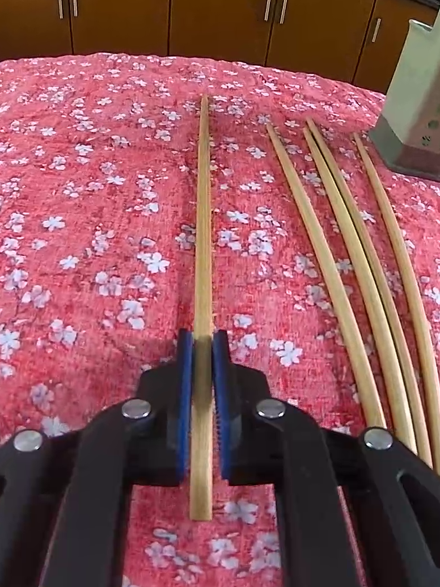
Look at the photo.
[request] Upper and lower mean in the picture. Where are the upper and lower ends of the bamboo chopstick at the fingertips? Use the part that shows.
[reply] (x=203, y=94) and (x=202, y=520)
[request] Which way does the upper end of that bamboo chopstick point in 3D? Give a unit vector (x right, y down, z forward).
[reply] (-0.03, -0.84, 0.54)
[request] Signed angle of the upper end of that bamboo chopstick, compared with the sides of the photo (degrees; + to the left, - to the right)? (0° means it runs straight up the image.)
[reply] 0
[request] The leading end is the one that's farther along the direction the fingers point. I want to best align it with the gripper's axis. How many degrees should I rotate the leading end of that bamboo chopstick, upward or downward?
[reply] Turn it 36° down.
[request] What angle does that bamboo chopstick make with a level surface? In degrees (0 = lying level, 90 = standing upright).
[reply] 1°.
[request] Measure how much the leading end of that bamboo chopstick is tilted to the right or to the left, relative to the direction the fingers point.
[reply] 1° right.
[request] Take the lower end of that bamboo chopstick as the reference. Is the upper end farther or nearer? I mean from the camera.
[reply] Farther.
